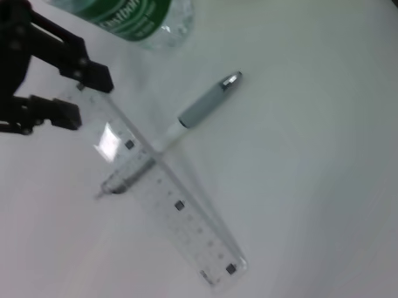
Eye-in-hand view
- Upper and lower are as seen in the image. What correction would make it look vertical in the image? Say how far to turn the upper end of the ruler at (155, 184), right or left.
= Turn it right by 39 deg.
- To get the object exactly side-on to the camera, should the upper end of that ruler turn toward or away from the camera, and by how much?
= Turn it toward the camera by 40 deg.
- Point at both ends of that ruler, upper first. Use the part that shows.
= (74, 86) and (234, 282)
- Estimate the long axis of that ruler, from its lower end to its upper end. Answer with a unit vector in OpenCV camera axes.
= (-0.54, -0.58, 0.61)
